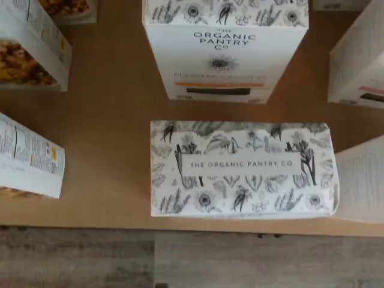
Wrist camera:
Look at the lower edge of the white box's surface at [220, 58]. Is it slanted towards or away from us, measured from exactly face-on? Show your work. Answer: Normal (right, down, forward): [-0.03, 0.98, -0.21]
Result: Away.
